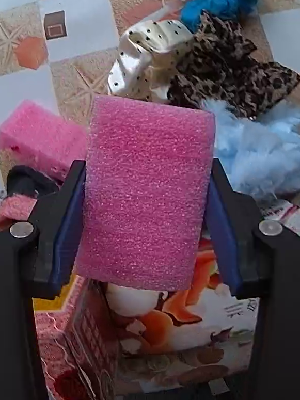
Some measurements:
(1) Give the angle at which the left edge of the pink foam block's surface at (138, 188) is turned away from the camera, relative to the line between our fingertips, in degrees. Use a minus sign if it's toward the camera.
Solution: -3
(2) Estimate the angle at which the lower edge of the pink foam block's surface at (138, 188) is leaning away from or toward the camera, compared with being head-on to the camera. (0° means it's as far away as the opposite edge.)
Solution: away from the camera by 11 deg
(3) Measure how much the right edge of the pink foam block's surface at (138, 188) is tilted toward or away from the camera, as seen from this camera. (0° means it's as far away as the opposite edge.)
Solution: away from the camera by 3 deg
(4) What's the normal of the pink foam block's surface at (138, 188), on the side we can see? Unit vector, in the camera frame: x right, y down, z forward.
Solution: x=0.08, y=0.23, z=-0.97
